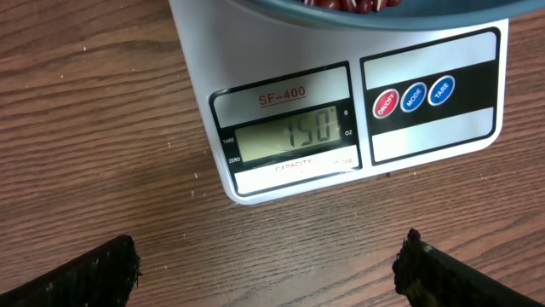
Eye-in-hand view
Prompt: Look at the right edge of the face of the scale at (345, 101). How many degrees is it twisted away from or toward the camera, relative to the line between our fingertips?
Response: 4° away

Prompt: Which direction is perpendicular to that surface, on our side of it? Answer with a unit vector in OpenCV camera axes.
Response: (0.06, 0.30, -0.95)

